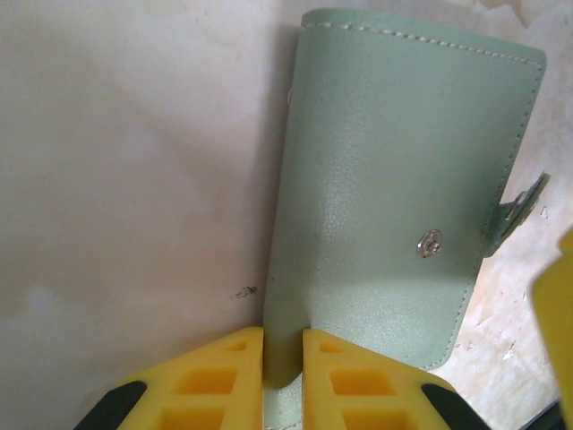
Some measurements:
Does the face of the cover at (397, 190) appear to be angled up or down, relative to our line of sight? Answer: Down
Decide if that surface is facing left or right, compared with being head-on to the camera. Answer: Right
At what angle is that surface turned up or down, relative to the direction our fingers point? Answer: Up by 3 deg
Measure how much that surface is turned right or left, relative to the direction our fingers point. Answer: Right by 25 deg
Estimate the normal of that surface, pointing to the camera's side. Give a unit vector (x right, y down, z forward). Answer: x=0.43, y=0.34, z=-0.83
